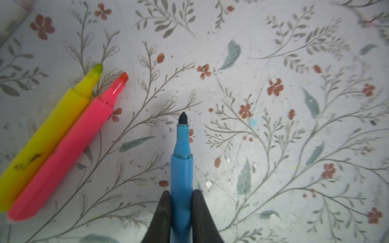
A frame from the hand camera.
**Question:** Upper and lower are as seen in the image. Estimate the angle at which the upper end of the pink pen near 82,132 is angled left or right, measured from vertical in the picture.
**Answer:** 37° right

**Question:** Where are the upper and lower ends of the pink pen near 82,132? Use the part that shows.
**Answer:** 126,73 and 15,221

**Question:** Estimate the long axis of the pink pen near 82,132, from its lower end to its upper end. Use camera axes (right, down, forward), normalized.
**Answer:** x=0.58, y=-0.80, z=0.12

